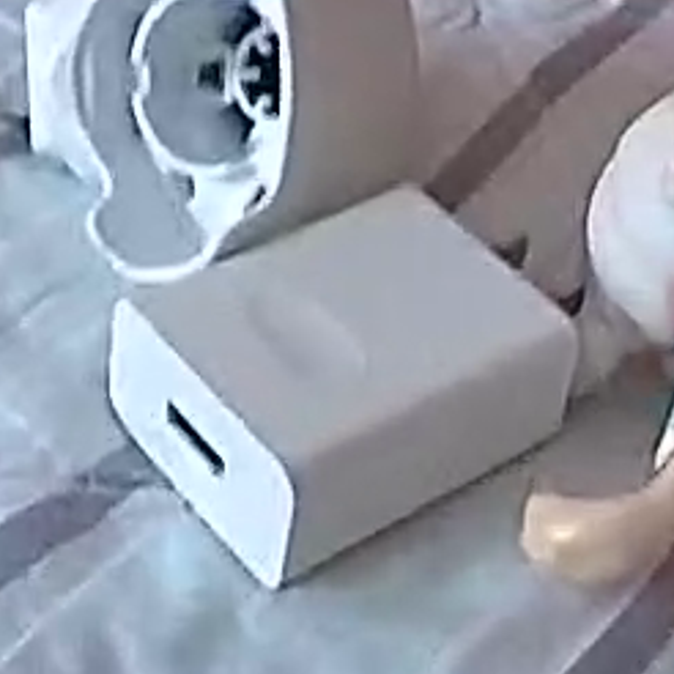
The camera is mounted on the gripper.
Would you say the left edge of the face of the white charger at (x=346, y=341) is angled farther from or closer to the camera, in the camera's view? closer
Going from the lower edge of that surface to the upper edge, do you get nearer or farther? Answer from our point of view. farther
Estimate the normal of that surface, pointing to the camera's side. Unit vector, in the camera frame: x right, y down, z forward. (0.12, -0.71, -0.70)
